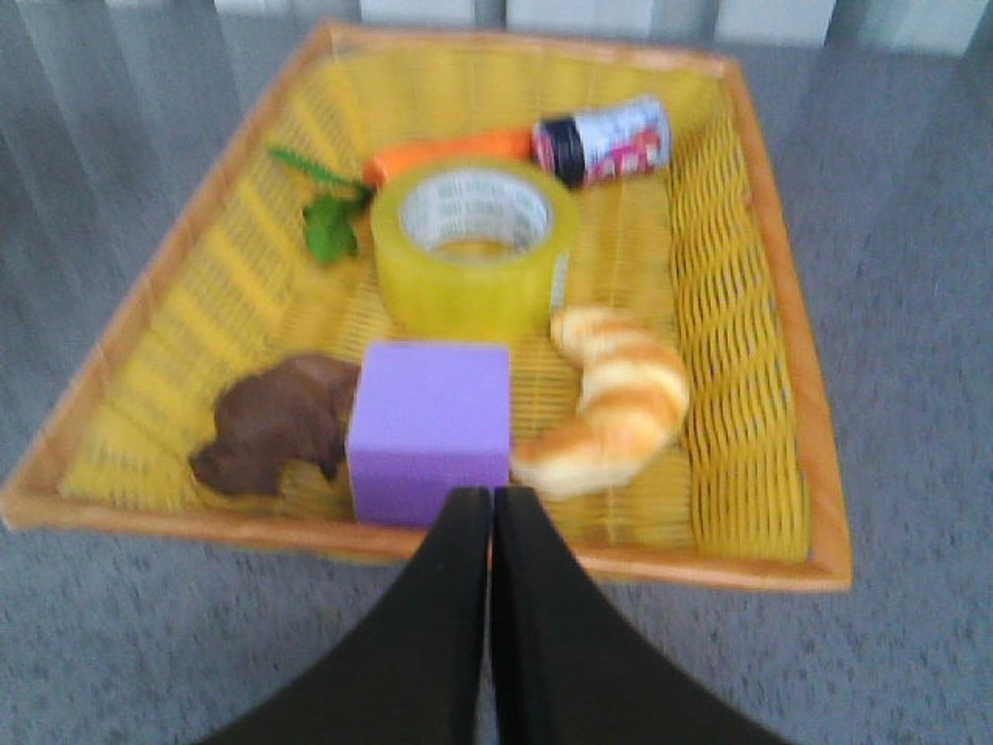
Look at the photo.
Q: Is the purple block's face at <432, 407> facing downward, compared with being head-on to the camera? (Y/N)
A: N
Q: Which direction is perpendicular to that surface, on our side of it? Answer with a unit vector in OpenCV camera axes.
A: (0.00, -0.72, -0.69)
